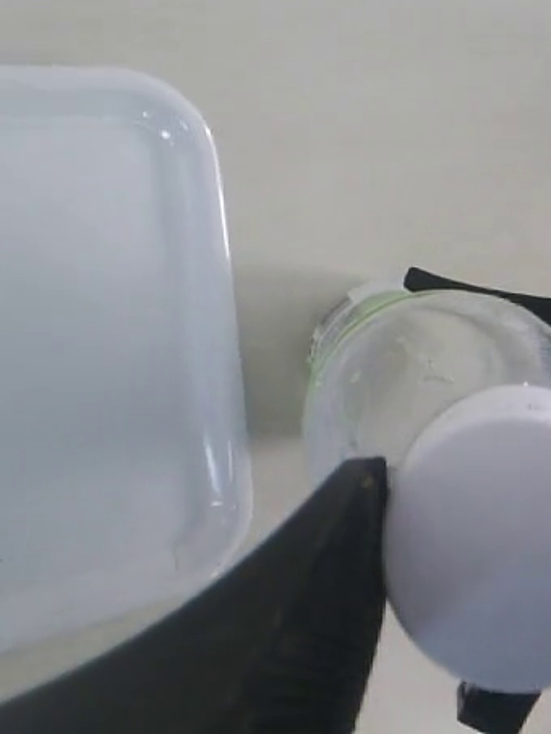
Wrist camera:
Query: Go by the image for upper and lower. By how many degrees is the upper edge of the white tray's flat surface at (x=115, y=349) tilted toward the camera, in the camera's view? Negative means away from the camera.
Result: 14
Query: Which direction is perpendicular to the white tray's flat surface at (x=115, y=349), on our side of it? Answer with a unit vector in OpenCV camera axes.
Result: x=0.29, y=0.26, z=-0.92
